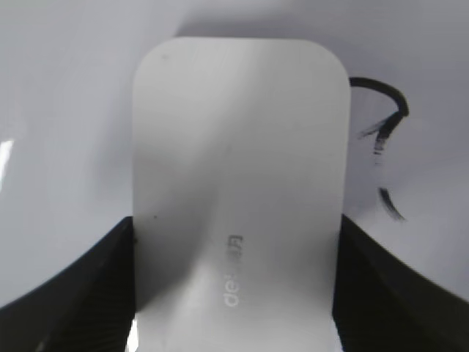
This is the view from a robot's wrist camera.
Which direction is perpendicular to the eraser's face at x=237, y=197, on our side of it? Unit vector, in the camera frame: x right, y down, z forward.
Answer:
(-0.08, 0.15, -0.99)
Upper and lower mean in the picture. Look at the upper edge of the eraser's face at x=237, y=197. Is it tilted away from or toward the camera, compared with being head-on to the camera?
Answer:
Toward.
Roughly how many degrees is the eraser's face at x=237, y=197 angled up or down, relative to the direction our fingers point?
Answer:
Up by 18 degrees.
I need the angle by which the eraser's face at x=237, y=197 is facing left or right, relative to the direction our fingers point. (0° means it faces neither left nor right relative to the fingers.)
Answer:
Left by 6 degrees.
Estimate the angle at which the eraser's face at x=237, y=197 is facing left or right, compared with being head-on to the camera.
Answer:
Left by 4 degrees.
